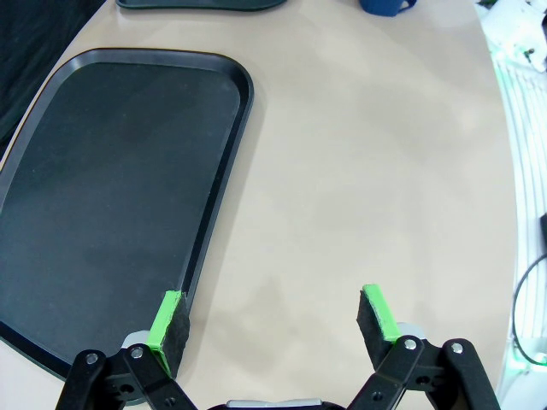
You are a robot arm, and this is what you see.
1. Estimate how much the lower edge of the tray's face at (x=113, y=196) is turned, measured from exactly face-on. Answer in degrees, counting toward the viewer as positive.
22
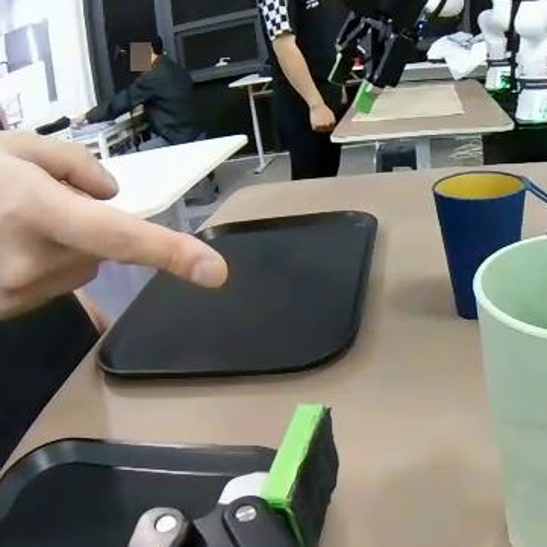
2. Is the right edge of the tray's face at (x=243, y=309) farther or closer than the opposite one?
closer
